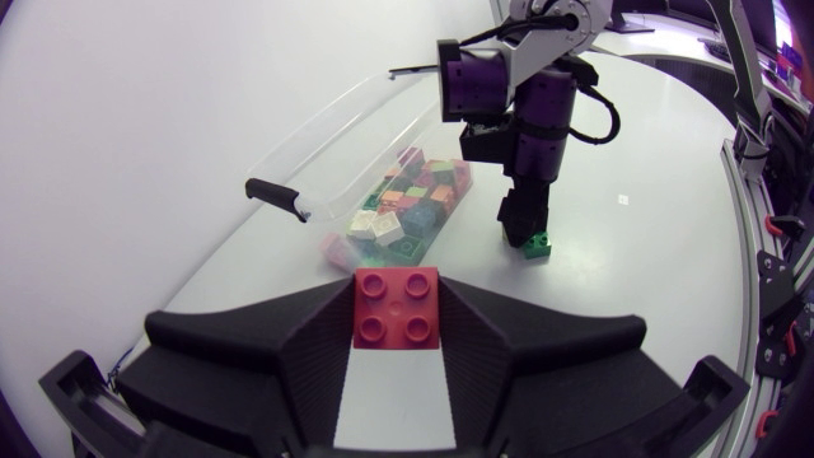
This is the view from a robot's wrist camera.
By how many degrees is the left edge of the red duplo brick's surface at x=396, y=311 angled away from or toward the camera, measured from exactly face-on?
away by 3 degrees

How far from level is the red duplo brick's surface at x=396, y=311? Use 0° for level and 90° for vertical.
29 degrees

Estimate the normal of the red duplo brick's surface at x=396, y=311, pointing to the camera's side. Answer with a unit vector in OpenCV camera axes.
(-0.02, -0.31, -0.95)

